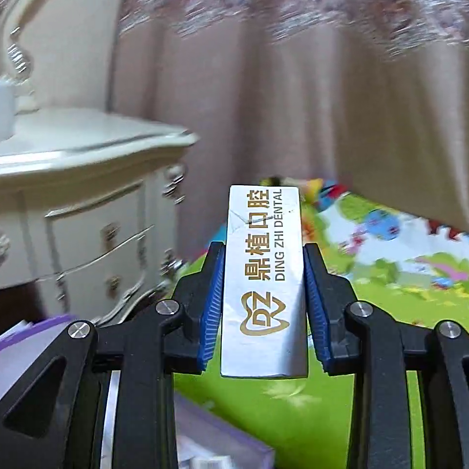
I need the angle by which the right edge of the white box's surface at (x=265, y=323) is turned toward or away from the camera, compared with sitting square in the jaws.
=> 0°
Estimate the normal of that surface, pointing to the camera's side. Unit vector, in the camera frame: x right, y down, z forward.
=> x=-0.07, y=-0.33, z=-0.94
